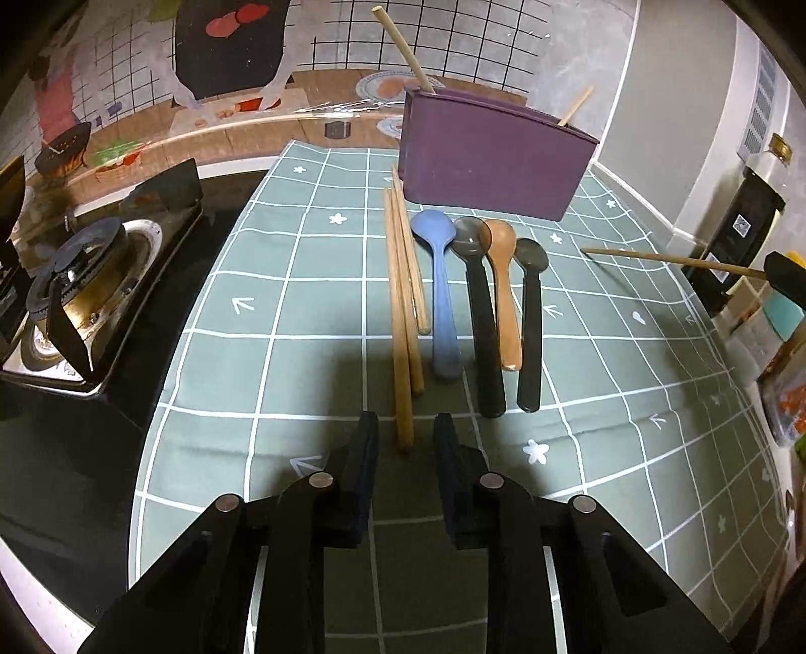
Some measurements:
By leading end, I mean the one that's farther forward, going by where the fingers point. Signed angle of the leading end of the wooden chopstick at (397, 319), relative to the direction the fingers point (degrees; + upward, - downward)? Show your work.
Ends: upper (387, 189); lower (408, 450)
Axis, lower to upper (right, down, forward): (-0.07, -0.77, 0.64)
Fingers: (-0.01, -0.22, 0.97)
Result: 37

